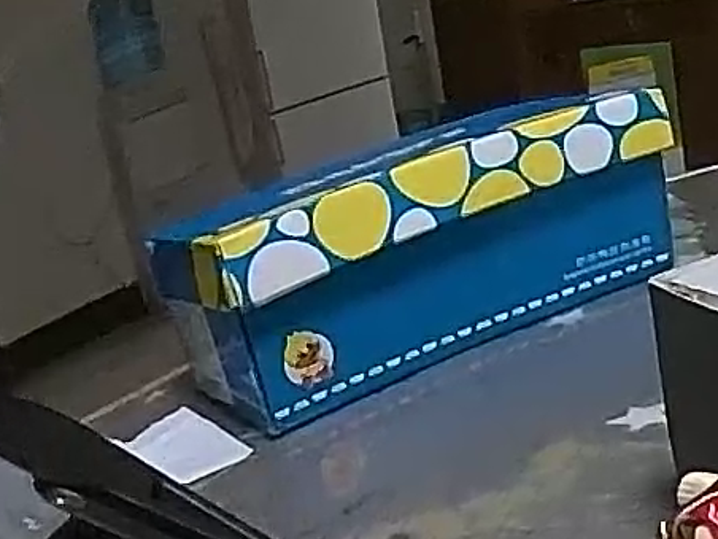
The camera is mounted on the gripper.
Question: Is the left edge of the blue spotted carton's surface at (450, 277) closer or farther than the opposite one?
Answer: Closer.

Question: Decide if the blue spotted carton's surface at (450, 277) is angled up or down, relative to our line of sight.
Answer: Down.

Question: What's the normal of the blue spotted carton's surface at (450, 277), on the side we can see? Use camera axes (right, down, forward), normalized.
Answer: [0.38, 0.18, -0.91]

